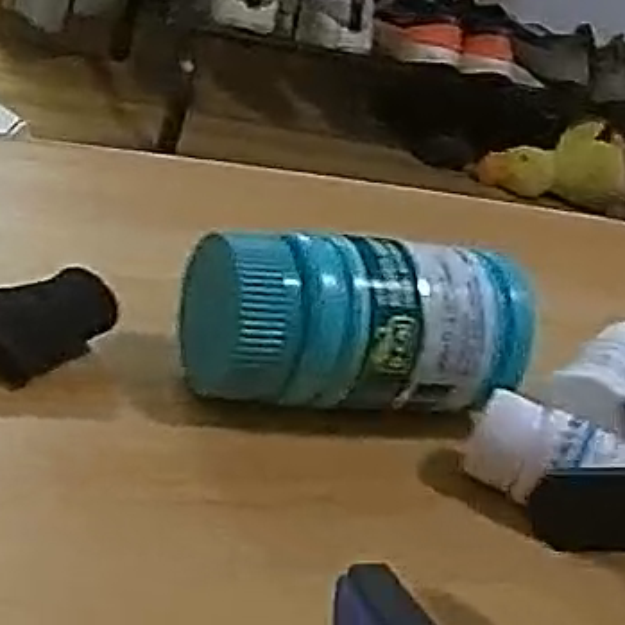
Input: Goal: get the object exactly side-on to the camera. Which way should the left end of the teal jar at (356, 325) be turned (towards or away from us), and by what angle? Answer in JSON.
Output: {"turn": "away", "degrees": 25}
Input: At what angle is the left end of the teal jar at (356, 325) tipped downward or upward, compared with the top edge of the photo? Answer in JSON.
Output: {"direction": "up", "degrees": 2}
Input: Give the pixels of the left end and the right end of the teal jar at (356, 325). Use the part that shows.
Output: (178, 320) and (534, 331)
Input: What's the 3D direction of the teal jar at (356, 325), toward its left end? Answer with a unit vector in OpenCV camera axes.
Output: (-0.93, -0.03, -0.38)
